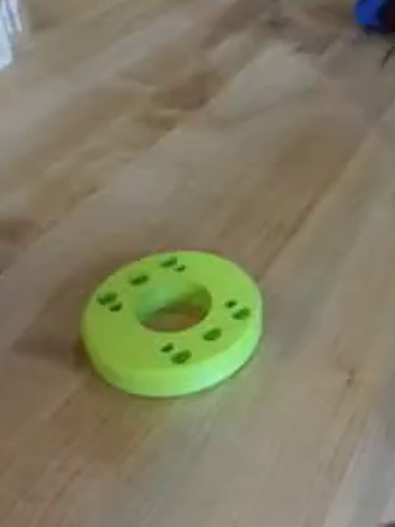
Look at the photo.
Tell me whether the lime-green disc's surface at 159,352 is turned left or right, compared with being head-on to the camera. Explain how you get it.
Normal (right, down, forward): (-0.10, -0.74, -0.67)
Result: left
